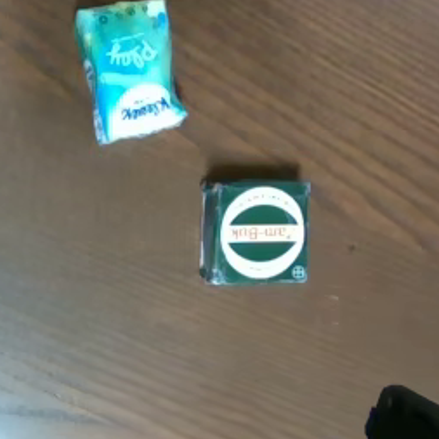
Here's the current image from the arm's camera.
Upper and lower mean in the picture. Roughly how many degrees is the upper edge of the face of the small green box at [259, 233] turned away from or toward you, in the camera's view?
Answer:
Toward by 7°.
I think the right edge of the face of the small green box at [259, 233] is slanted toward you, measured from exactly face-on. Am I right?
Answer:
No.
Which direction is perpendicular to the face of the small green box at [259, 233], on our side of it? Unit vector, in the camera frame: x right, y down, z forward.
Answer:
x=0.39, y=0.09, z=-0.92
